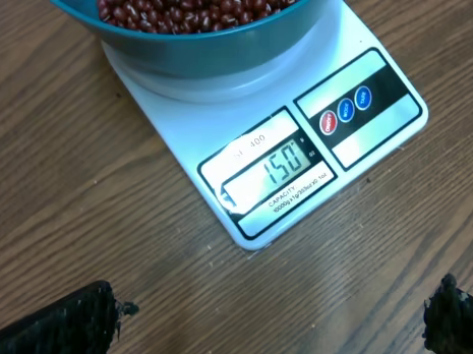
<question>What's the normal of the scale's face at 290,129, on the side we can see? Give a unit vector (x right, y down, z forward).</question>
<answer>x=-0.06, y=-0.14, z=-0.99</answer>
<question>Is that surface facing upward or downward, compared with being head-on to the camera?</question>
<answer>up</answer>
